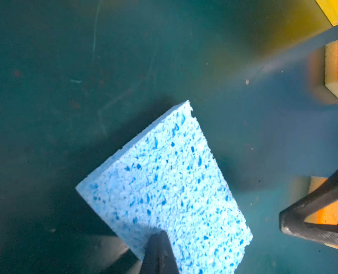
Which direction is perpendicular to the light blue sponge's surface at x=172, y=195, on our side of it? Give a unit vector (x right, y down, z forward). (0.49, -0.05, -0.87)
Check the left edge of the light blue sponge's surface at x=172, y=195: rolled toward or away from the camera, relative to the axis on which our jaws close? Toward.
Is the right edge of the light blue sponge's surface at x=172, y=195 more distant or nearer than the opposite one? More distant.
